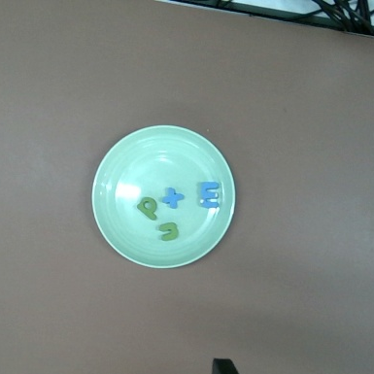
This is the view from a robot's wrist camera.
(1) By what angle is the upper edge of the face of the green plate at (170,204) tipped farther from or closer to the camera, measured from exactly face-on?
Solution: 2° farther
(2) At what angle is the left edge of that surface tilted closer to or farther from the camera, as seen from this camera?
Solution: 0°
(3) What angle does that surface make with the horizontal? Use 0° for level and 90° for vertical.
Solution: 1°
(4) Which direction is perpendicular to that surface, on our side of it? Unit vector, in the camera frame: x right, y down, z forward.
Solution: (0.04, -0.07, -1.00)
